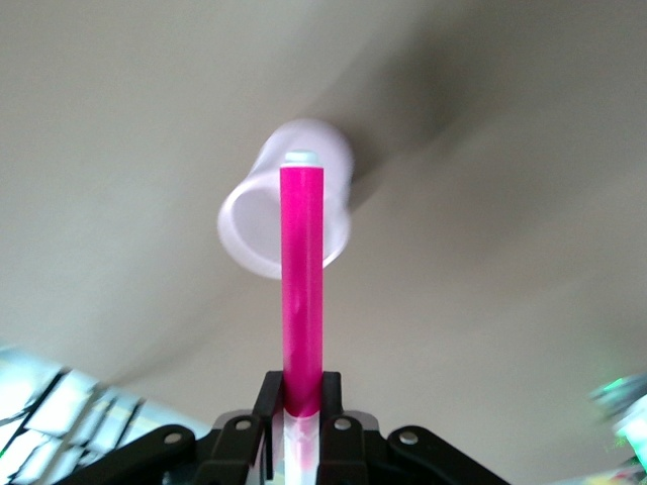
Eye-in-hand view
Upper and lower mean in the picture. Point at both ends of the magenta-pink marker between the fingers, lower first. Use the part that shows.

column 302, row 416 and column 302, row 151

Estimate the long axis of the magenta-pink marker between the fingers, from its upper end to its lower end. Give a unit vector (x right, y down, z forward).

[-0.02, 0.96, 0.29]

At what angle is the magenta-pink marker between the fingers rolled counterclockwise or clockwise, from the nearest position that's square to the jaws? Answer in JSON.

{"direction": "clockwise", "degrees": 2}

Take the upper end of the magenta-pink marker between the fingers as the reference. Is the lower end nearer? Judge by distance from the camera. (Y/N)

N

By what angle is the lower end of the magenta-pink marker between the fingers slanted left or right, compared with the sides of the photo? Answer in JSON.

{"direction": "none", "degrees": 0}

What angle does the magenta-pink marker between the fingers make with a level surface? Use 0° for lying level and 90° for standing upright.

23 deg

